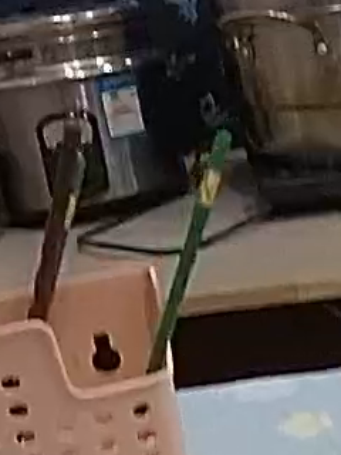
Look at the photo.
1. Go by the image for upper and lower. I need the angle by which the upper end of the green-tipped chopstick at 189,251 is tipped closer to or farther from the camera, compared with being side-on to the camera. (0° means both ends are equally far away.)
0°
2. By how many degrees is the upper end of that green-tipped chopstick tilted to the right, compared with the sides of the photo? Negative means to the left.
17
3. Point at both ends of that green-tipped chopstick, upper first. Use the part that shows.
225,129 and 152,372
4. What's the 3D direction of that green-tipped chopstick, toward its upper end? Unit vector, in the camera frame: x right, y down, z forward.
x=0.29, y=-0.96, z=0.02
